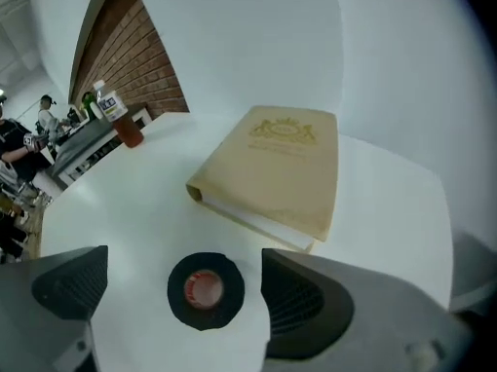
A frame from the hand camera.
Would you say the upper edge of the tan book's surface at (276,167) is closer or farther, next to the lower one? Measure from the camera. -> farther
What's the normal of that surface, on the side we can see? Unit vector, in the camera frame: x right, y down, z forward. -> (-0.05, -0.59, -0.80)
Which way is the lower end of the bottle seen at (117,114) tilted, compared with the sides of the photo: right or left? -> right
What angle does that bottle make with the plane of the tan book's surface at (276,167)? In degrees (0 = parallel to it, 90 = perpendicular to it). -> 87 degrees
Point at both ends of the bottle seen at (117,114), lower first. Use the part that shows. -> (137,145) and (97,82)
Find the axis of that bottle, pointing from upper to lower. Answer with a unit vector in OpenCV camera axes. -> (0.06, 0.64, 0.77)
